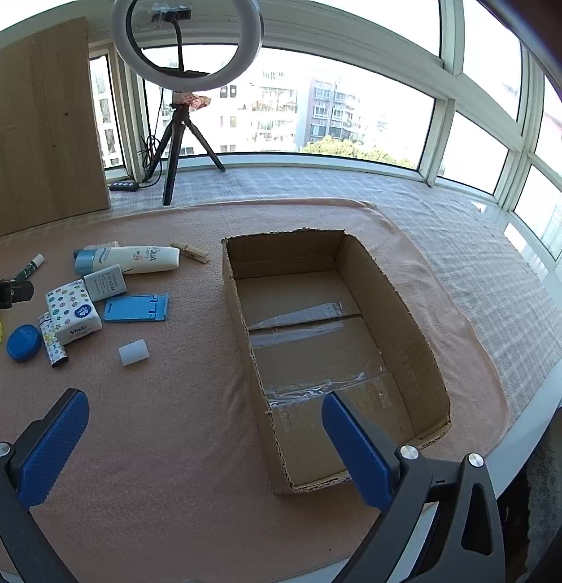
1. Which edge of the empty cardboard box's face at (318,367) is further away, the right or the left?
right
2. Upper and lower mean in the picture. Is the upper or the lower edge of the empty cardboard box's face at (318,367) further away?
upper
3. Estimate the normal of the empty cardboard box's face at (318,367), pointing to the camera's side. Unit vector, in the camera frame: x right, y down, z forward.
(0.15, -0.67, -0.72)
